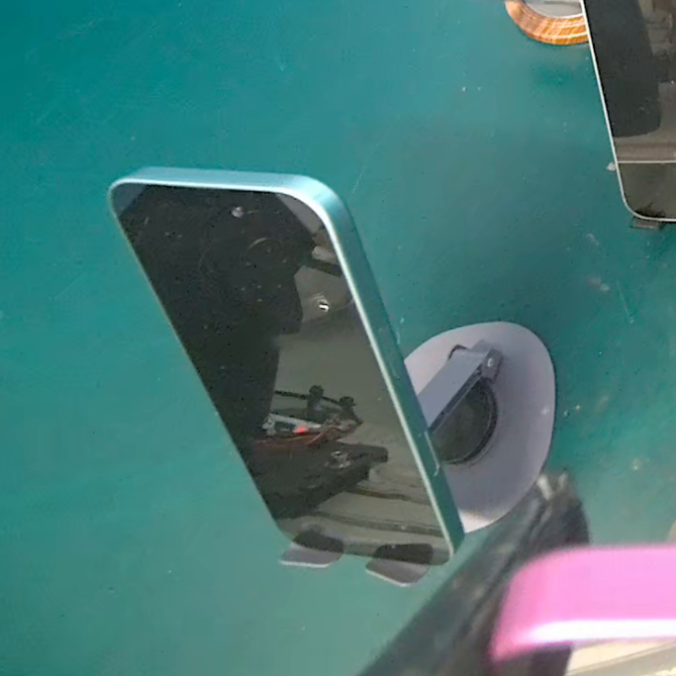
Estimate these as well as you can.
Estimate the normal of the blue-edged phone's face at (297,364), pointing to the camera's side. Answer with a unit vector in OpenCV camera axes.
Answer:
x=-0.59, y=0.61, z=-0.53
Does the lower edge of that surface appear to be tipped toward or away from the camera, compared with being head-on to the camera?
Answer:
Away from the camera.
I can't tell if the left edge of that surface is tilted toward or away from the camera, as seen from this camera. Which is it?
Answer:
Away from the camera.
